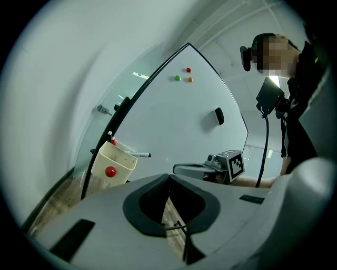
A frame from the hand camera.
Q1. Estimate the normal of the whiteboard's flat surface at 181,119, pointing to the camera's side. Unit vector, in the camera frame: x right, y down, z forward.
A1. (0.36, 0.10, -0.93)

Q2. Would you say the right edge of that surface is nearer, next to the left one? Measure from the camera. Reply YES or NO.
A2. NO

